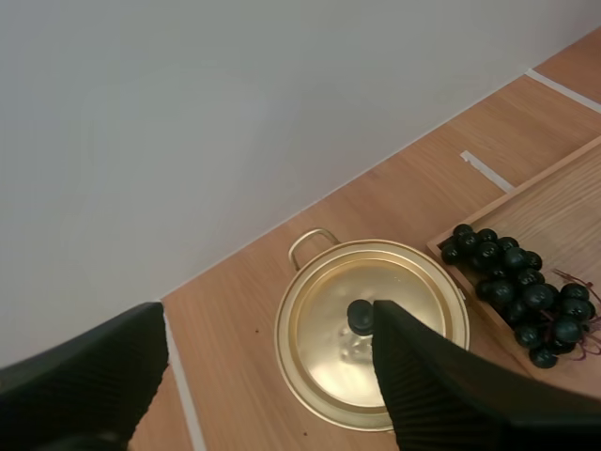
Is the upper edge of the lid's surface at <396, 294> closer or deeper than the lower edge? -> deeper
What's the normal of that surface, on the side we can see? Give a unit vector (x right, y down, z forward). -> [-0.27, -0.53, -0.80]
